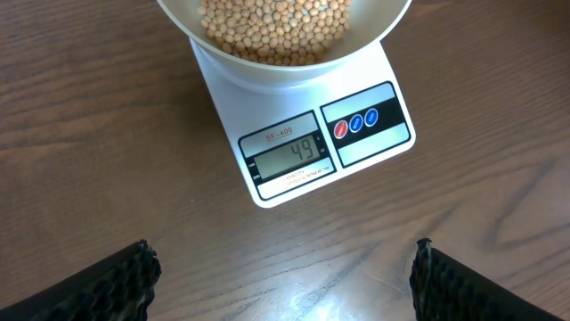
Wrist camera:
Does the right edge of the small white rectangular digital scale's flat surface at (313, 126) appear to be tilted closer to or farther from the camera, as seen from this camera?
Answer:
farther
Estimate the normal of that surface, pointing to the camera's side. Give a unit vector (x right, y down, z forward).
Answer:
[0.10, 0.00, -0.99]
